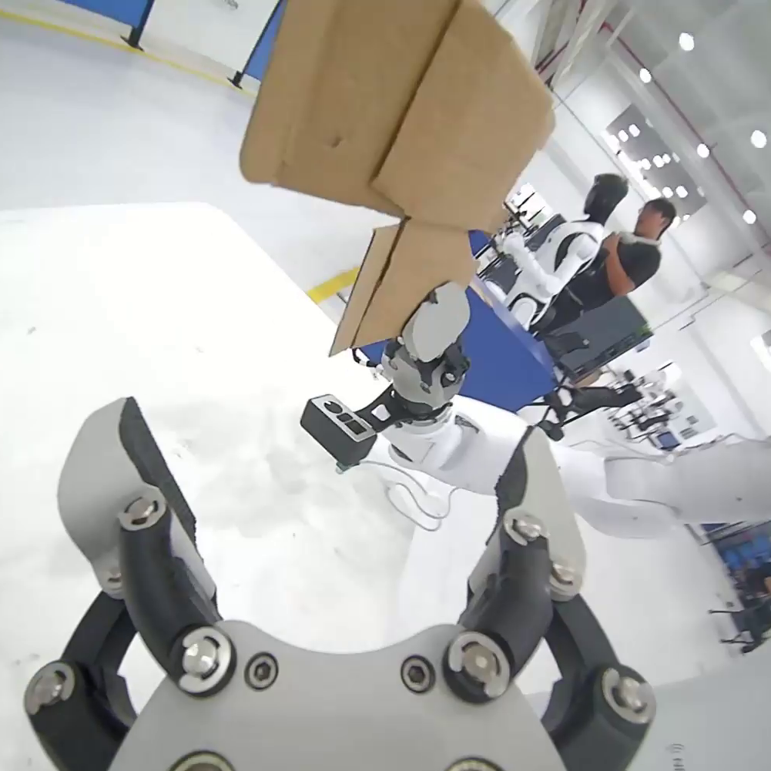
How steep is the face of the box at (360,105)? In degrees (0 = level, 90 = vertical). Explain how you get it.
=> Normal (right, down, forward): [0.64, 0.64, -0.42]
Up: [0.69, -0.57, -0.45]
Result: 75 deg.
